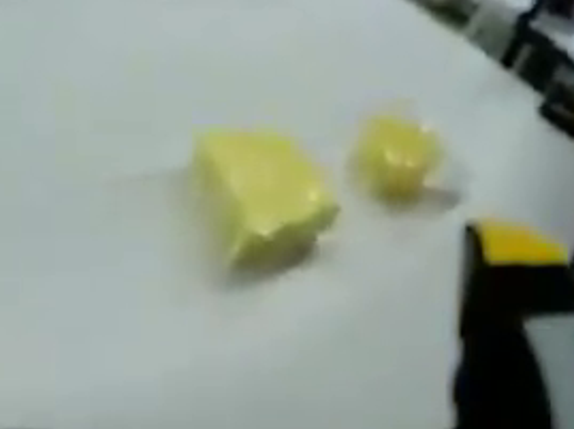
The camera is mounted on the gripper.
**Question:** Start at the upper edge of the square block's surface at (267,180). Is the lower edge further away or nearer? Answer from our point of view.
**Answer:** nearer

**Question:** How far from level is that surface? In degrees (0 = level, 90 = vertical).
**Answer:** 2 deg

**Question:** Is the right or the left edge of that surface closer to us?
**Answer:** left

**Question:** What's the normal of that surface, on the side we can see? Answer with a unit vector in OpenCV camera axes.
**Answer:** (0.41, -0.61, -0.68)

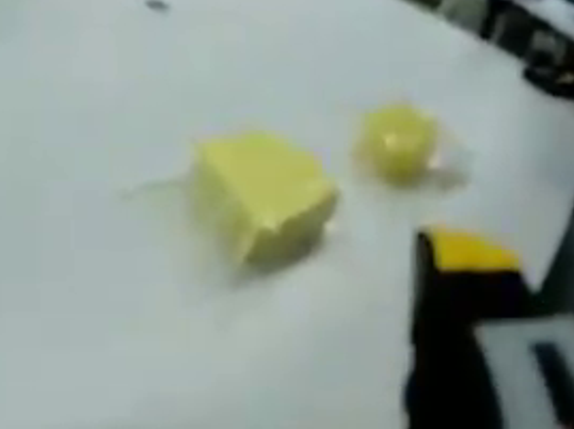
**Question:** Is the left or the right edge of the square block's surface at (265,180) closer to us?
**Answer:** left

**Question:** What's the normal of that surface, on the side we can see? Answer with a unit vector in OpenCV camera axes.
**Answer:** (0.30, -0.66, -0.69)

